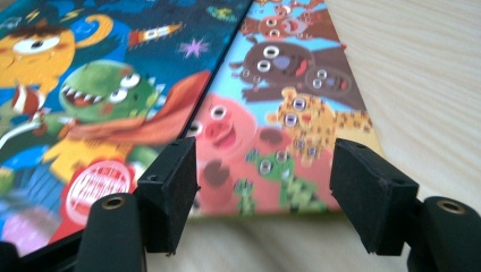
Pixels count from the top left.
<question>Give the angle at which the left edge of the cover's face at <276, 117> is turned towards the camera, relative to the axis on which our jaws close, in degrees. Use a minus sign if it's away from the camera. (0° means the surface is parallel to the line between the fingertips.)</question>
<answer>-4</answer>
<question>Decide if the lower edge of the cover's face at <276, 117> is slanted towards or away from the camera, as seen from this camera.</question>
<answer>towards</answer>
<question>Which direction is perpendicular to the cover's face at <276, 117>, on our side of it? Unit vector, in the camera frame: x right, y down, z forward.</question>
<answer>(-0.05, -0.53, -0.84)</answer>
